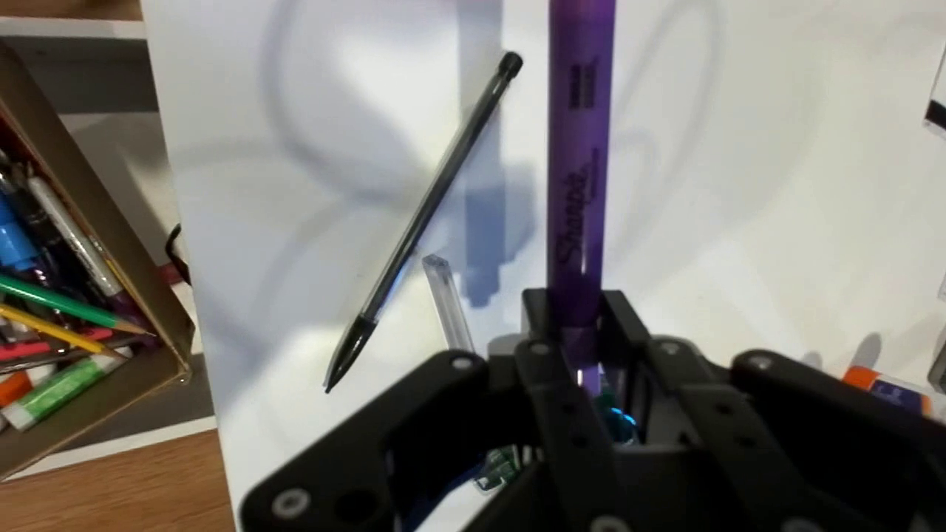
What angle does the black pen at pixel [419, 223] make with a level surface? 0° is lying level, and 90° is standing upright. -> 0 degrees
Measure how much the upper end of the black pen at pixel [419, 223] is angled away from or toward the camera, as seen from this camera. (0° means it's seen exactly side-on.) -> 3 degrees away
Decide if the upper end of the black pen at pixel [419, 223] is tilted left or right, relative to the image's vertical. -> Right
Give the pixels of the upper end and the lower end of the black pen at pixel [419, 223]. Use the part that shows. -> [515, 52] and [325, 392]
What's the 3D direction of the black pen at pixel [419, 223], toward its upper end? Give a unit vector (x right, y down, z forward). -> (0.48, -0.87, 0.02)
